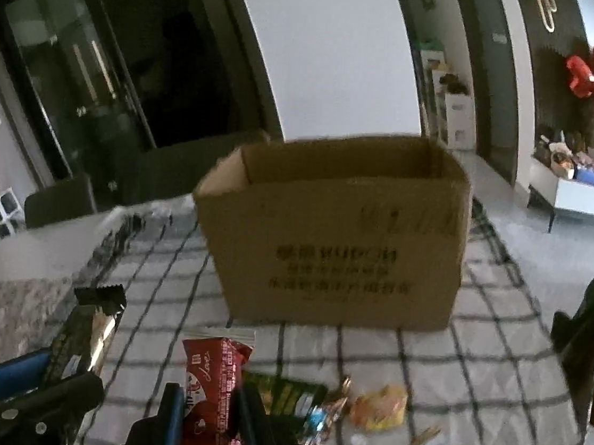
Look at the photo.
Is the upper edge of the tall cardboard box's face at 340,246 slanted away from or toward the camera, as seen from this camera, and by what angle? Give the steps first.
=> Normal (right, down, forward): x=-0.18, y=0.49, z=-0.85
Result: Toward the camera by 33°
